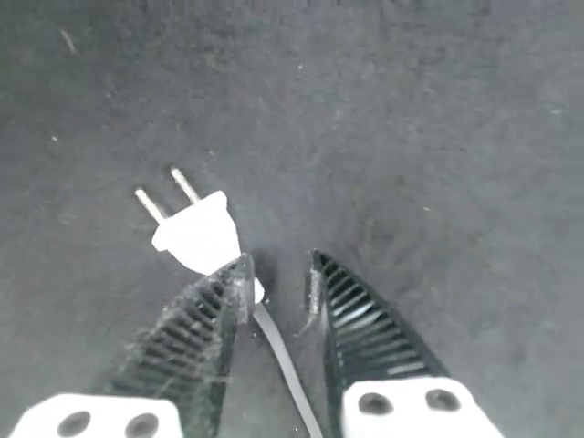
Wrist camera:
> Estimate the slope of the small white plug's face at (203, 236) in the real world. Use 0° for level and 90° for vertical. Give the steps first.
Normal (right, down, forward): [0.05, 0.42, -0.91]
Up: [0.07, 0.44, -0.90]
Result: 2 degrees
